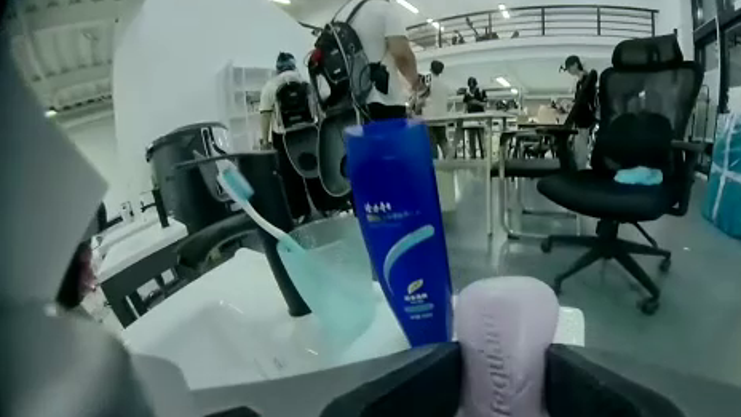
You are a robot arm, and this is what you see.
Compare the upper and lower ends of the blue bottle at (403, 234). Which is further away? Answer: The lower end
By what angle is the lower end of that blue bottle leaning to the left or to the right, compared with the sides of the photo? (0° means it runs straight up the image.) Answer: To the right by 12°
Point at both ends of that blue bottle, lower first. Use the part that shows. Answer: (433, 345) and (384, 120)
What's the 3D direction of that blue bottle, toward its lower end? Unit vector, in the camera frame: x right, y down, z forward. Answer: [0.21, 0.94, 0.27]
